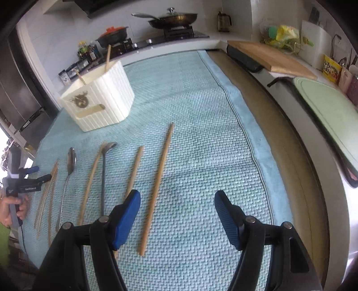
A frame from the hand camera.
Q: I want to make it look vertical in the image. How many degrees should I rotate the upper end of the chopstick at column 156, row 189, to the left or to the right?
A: turn it 13 degrees to the left
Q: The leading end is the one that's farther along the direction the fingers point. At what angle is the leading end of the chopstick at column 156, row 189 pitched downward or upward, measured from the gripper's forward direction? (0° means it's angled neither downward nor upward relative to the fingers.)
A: 44 degrees upward
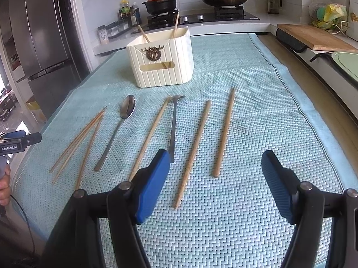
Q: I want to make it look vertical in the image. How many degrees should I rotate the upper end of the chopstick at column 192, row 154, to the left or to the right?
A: turn it 17 degrees to the left
